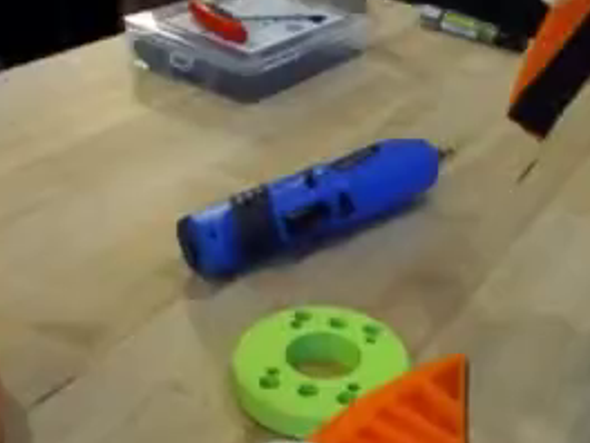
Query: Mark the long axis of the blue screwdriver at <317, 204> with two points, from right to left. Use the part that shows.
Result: <445, 153> and <183, 256>
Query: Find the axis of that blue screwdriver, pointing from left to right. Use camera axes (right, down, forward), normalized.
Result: [0.78, -0.33, 0.54]
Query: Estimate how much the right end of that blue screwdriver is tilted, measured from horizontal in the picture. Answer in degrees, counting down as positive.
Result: -21
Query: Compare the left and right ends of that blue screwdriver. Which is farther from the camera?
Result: the right end
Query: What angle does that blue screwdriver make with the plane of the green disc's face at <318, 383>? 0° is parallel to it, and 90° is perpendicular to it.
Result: 2°
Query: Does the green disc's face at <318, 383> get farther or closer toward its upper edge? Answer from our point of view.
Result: farther
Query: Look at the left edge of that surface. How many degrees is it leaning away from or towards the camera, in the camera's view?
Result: towards the camera by 2°
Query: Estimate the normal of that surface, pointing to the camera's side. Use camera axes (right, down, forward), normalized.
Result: [0.03, -0.87, -0.50]
